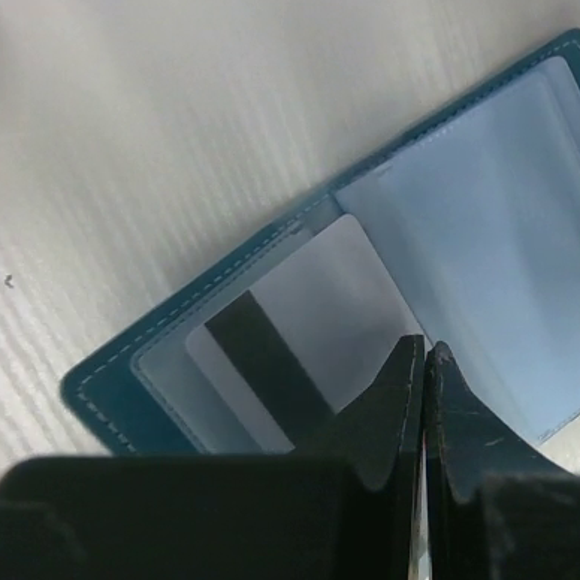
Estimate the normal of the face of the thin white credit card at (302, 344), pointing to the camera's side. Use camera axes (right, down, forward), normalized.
(0.10, 0.10, -0.99)
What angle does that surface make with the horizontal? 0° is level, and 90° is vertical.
8 degrees
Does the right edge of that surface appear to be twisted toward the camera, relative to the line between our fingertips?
no
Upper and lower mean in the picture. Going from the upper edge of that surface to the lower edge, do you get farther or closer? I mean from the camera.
farther
